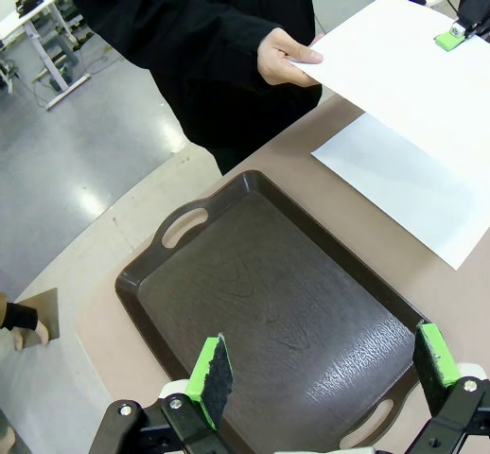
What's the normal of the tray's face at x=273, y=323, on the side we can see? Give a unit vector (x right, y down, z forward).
(-0.24, -0.46, -0.86)
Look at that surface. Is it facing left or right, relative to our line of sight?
Left
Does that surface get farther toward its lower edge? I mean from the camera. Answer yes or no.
No
